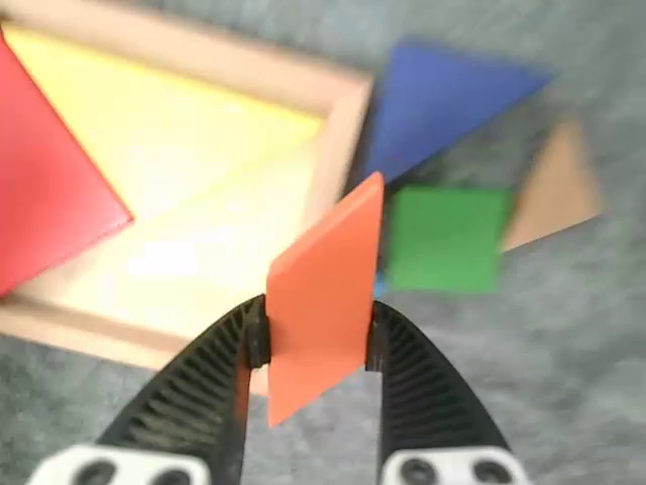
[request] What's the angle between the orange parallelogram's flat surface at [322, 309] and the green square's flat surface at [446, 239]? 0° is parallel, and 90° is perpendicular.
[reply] 12 deg.
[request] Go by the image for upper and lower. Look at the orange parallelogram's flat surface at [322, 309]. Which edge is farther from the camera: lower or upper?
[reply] Lower.
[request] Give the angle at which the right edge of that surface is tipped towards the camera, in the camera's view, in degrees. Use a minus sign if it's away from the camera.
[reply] -4
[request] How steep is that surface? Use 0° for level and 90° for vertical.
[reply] 11 deg.
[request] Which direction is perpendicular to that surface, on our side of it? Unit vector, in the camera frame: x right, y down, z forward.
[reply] x=0.05, y=0.50, z=-0.87
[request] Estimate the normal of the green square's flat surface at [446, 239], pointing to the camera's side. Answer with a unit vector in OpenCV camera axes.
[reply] x=-0.02, y=0.32, z=-0.95
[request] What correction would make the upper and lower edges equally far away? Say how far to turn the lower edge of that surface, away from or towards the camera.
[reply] Turn it towards the camera by 19 deg.
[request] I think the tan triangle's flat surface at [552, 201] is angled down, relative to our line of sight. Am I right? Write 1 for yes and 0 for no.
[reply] 1
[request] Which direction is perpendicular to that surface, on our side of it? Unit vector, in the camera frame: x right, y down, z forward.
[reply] x=0.06, y=0.32, z=-0.94
